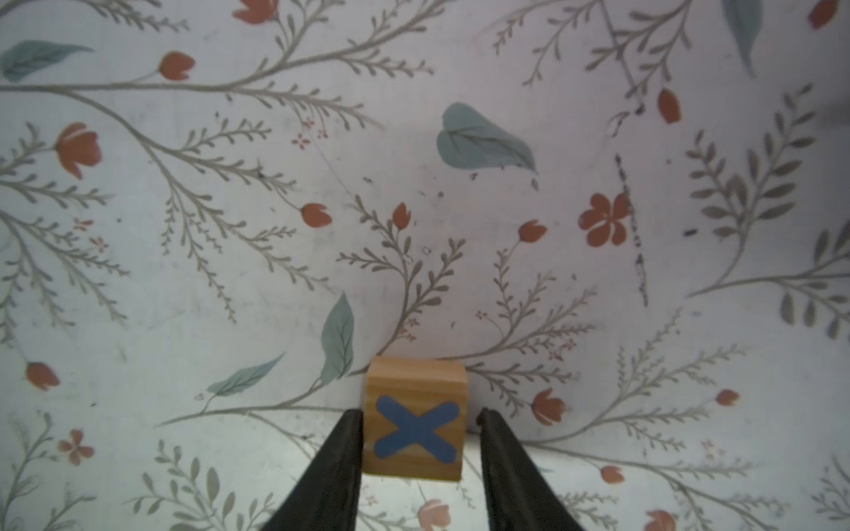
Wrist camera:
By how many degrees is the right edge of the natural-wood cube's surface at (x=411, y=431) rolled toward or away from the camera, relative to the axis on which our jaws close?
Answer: Toward by 4 degrees
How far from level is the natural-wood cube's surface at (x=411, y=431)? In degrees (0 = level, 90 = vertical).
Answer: 3 degrees
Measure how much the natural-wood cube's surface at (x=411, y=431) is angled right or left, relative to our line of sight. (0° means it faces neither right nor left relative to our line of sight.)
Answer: Left by 6 degrees
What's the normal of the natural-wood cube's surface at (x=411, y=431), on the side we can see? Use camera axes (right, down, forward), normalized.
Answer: (-0.05, 0.06, -1.00)
